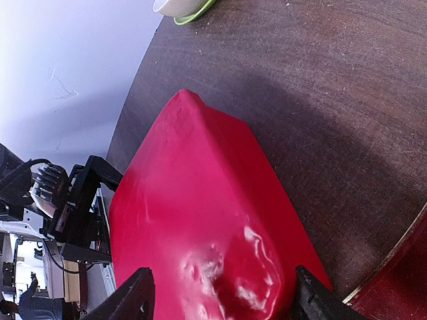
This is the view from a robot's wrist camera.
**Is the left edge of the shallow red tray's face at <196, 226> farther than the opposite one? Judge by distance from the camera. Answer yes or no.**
Yes

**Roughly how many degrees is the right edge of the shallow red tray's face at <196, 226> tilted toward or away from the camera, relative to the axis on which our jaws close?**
Toward by 44°

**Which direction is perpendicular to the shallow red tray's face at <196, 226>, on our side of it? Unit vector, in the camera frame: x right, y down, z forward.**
x=-0.72, y=-0.26, z=-0.65

